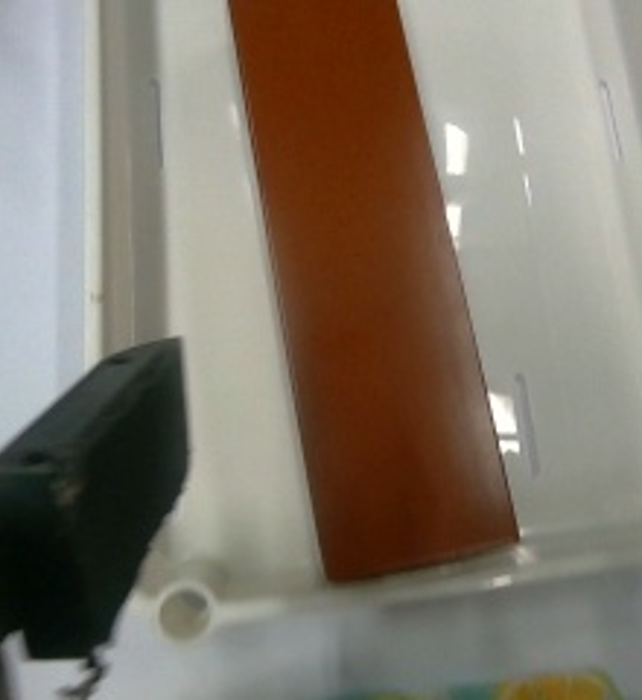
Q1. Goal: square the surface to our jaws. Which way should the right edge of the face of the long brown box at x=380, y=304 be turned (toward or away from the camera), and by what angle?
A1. Turn it 7 degrees toward the camera.

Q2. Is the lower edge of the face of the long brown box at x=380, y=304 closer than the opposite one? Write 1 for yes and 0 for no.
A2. 1

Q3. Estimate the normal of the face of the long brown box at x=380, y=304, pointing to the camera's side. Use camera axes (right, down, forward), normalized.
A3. [0.06, -0.22, -0.97]

